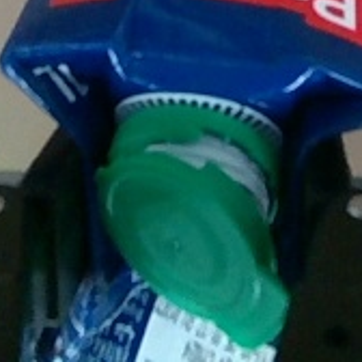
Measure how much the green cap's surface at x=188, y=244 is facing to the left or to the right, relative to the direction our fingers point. Left by 22 degrees.
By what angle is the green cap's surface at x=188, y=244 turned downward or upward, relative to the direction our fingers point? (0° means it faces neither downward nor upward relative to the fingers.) Down by 16 degrees.
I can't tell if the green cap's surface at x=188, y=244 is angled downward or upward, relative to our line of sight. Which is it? Down.
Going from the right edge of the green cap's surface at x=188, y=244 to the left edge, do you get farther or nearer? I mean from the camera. Farther.
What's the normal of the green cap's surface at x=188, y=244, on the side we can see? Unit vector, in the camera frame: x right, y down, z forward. x=-0.42, y=0.62, z=-0.66
